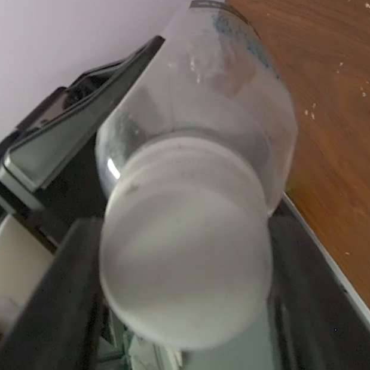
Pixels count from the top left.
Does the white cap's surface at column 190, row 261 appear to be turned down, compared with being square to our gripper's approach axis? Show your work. Normal (right, down, forward): x=-0.01, y=0.34, z=-0.94
Fingers: x=-0.02, y=-0.75, z=0.67
Result: no
